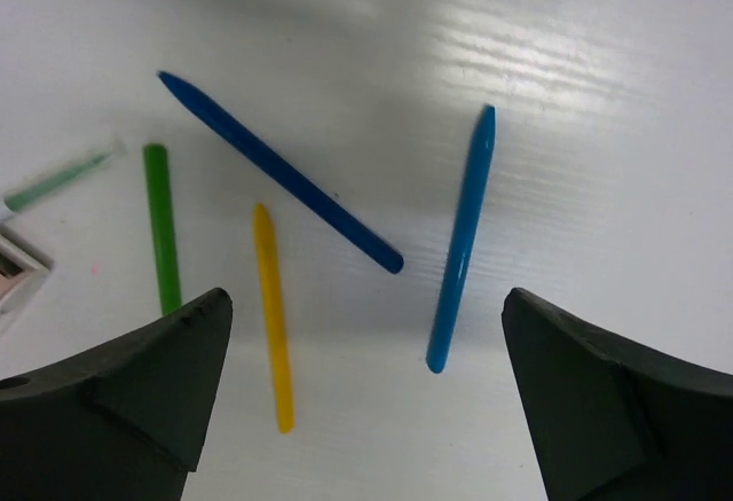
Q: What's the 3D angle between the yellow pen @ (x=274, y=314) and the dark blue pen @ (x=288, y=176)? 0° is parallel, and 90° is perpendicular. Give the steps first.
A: Ends: upper (x=261, y=204); lower (x=288, y=432)
Axis, lower to upper (right, down, forward): x=-0.02, y=-0.91, z=-0.42
Other ends: right (x=401, y=269); left (x=160, y=71)
Other axis, left to right: x=0.76, y=0.61, z=0.23
Result: 48 degrees.
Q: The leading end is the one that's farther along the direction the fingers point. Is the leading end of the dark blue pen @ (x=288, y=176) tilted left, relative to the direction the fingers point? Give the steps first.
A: Ends: left (x=160, y=71); right (x=401, y=269)
Axis, right to left (right, down, forward): x=-0.76, y=-0.61, z=-0.23
Fingers: x=0.00, y=-0.78, z=0.63
Result: Yes.
